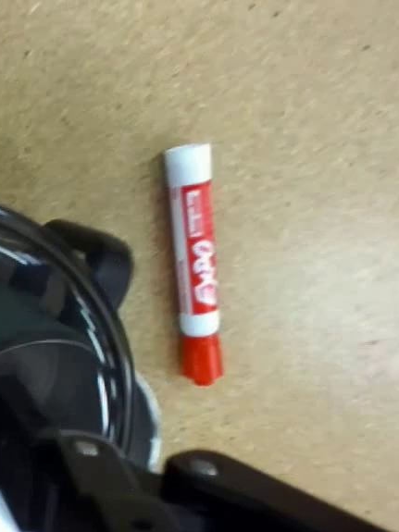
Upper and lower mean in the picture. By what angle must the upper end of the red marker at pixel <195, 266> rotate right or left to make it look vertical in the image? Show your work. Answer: Ends: upper <186, 145>; lower <204, 385>
Result: turn it right by 4°
